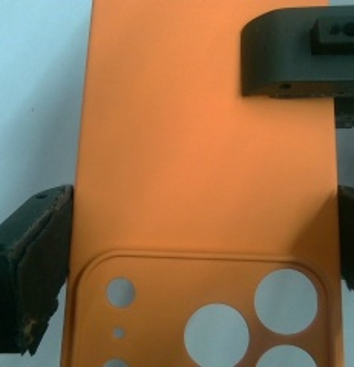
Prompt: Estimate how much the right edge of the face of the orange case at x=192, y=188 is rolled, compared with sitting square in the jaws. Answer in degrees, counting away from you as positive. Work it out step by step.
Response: Normal (right, down, forward): [-0.02, -0.11, -0.99]
Line between the fingertips: [1.00, 0.00, 0.01]
Result: -2

